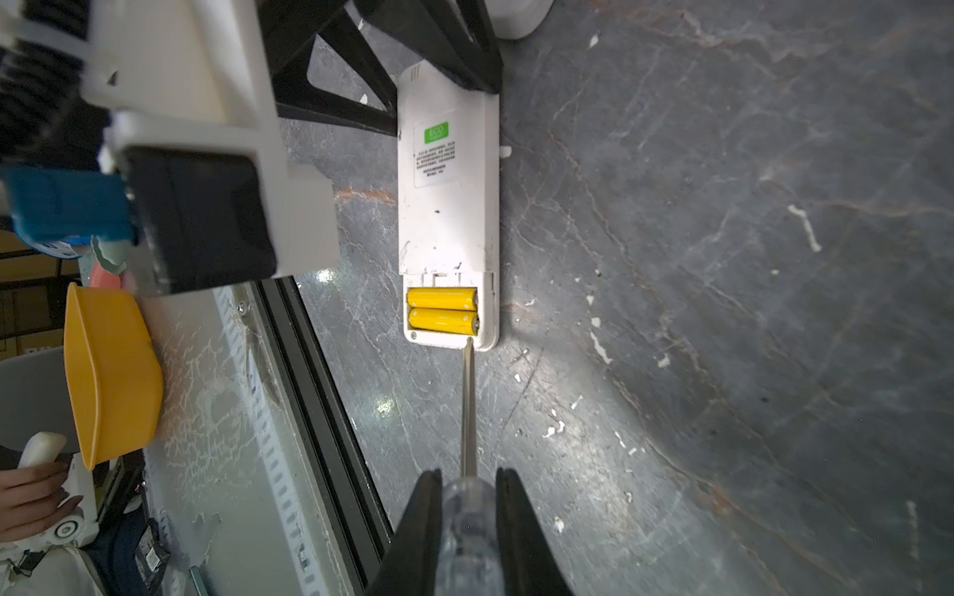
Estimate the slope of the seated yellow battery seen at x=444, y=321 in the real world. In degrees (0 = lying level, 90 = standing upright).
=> 0 degrees
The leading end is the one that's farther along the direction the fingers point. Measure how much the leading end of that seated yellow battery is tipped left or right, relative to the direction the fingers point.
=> left by 57 degrees
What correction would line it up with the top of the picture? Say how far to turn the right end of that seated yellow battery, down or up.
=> turn it up by 7 degrees
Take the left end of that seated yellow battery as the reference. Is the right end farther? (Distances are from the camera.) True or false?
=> false
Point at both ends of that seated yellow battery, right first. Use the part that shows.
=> x=479, y=325 and x=408, y=317
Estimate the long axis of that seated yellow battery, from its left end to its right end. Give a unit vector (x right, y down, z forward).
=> [0.85, 0.05, -0.53]
